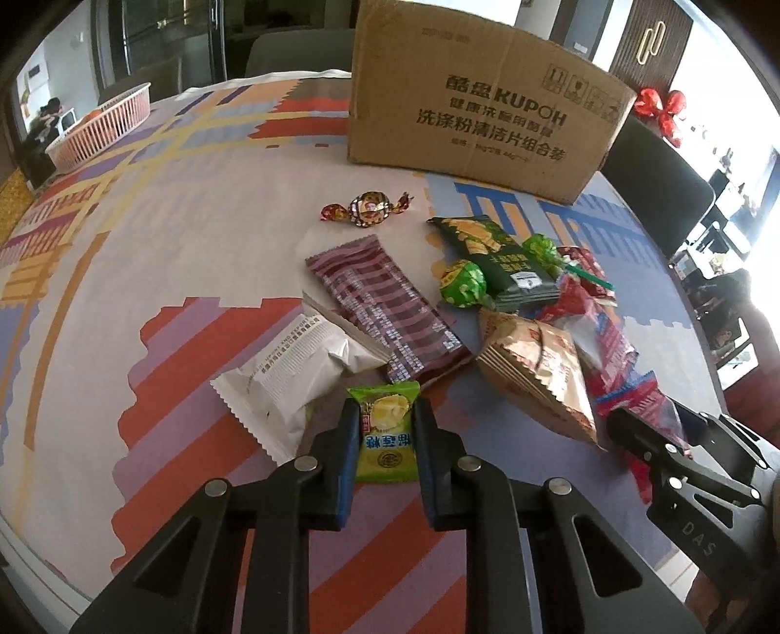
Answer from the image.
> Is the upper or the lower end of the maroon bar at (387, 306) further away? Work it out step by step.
Ends: upper (328, 238); lower (446, 376)
Axis, lower to upper (right, down, forward): x=-0.60, y=-0.71, z=0.36
Result: Upper.
